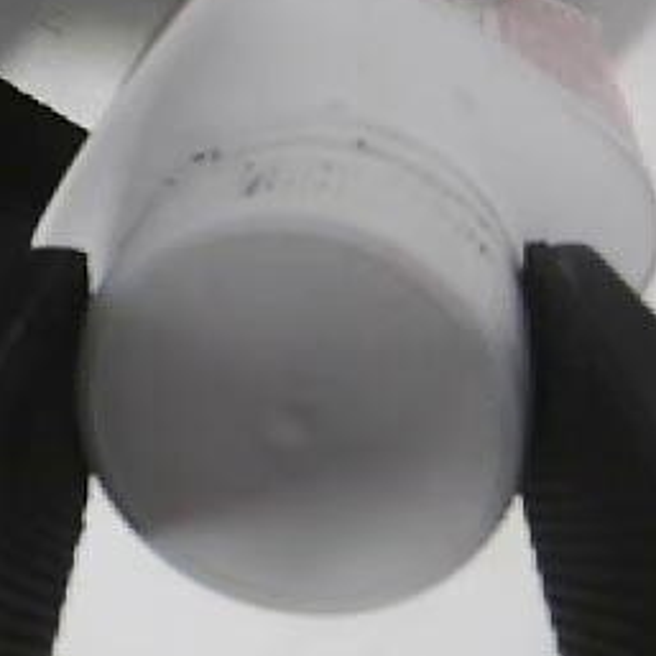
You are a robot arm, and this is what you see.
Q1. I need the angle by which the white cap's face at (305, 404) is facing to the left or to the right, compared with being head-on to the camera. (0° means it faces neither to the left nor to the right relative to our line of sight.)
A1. left by 6 deg

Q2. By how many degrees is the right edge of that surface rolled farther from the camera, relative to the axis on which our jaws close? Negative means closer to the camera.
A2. -6

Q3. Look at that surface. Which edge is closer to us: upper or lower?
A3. upper

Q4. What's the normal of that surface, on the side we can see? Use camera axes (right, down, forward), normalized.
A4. x=-0.07, y=0.43, z=-0.90

